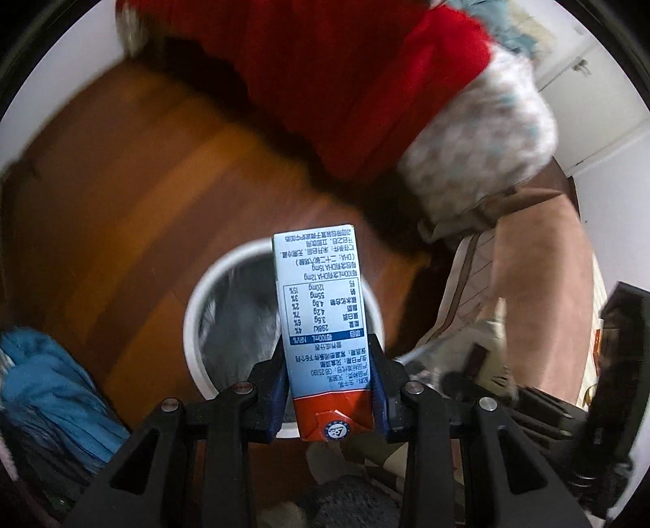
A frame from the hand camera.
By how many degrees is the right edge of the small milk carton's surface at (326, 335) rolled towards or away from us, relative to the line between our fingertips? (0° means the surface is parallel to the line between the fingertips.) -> 6 degrees away from us
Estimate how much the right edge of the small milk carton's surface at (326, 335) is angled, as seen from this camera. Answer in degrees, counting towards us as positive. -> -6
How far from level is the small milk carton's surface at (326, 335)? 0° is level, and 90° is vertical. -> 12 degrees
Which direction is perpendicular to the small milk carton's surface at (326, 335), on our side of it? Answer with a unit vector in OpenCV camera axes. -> x=0.10, y=-0.10, z=-0.99
